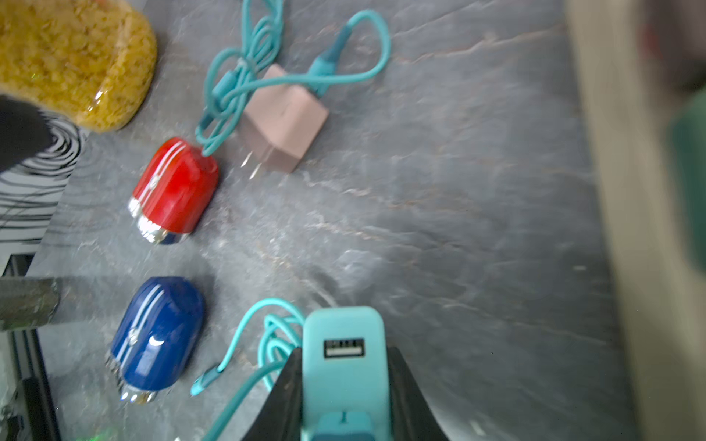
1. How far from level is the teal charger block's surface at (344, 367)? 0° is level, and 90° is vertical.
28°
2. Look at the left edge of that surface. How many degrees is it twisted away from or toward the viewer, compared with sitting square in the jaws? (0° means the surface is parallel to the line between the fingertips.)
away by 1°
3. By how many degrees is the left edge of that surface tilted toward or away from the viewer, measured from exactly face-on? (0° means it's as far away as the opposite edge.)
away by 1°
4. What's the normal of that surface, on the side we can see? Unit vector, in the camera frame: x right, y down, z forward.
(0.01, -0.40, -0.92)
